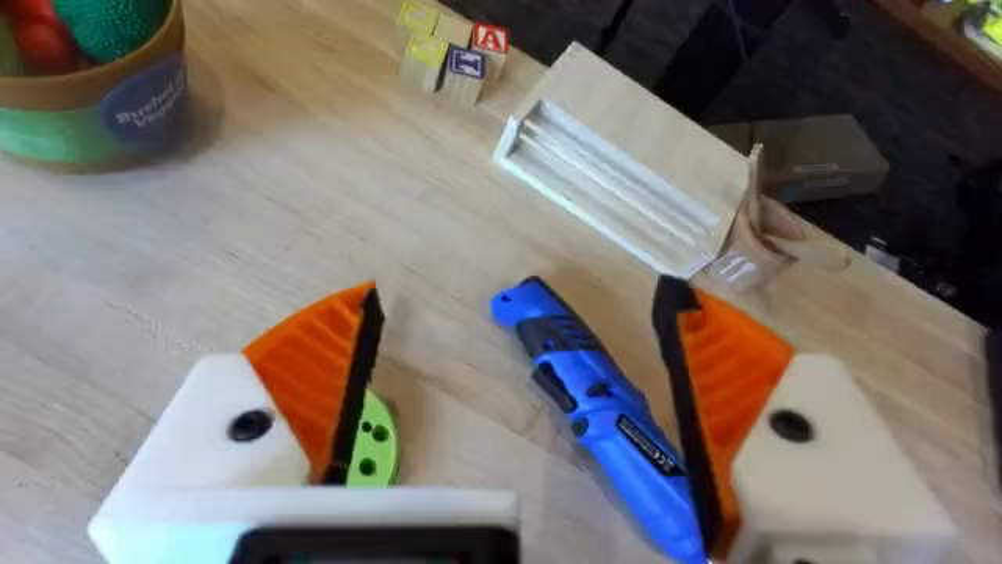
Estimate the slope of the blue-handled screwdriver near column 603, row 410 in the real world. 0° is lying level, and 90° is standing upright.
7 degrees

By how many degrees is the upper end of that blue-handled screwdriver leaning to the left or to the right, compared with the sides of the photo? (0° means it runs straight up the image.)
left by 34 degrees

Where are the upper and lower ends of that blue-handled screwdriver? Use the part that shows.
column 515, row 280 and column 705, row 562

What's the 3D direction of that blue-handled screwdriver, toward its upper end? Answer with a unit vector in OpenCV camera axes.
[-0.51, -0.78, 0.37]

